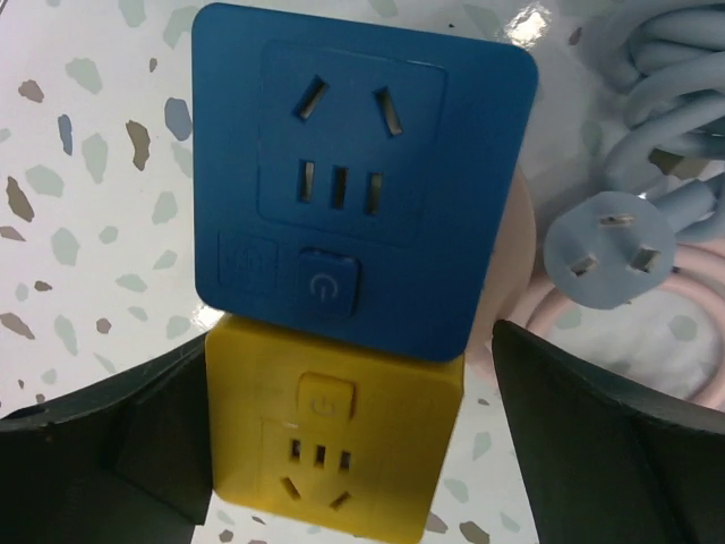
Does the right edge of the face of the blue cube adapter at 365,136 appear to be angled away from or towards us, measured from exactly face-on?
Towards.
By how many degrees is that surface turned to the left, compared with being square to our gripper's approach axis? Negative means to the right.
11
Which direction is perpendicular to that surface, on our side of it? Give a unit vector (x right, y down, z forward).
[-0.19, 0.37, -0.91]
